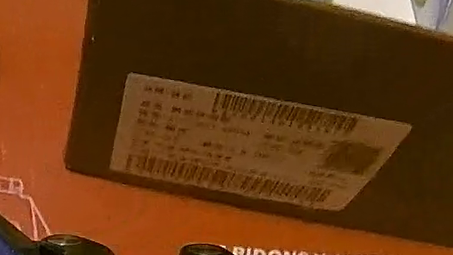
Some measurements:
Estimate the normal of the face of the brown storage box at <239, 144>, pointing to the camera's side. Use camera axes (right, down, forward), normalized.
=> [-0.05, 0.85, -0.53]
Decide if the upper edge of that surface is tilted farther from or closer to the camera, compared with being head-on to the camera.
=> closer
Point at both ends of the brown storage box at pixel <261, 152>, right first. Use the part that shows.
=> <403, 174> and <115, 128>
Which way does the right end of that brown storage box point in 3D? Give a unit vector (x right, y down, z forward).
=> [0.97, 0.16, 0.17]
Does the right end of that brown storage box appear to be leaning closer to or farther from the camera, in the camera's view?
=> farther
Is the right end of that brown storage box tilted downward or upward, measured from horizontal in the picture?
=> down
